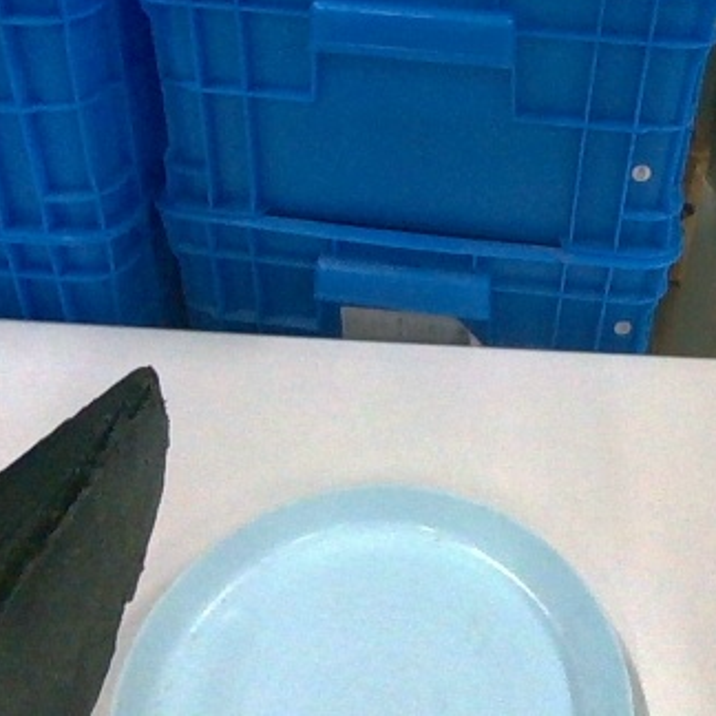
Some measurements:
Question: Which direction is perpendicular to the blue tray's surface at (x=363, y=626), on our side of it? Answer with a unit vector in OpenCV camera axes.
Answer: x=-0.01, y=-0.76, z=-0.65

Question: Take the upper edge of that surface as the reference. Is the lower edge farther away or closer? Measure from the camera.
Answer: closer

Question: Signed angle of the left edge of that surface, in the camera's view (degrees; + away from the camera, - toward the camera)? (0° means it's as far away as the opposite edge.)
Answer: 1

